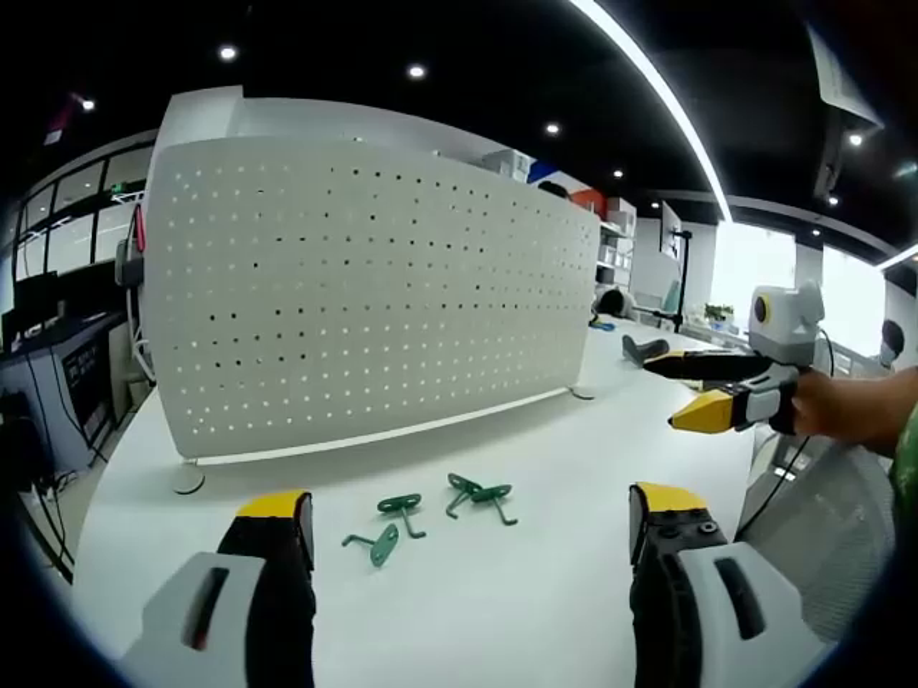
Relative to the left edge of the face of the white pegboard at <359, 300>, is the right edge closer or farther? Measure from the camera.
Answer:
farther
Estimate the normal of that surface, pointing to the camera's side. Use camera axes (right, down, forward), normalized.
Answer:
x=0.54, y=0.26, z=-0.80
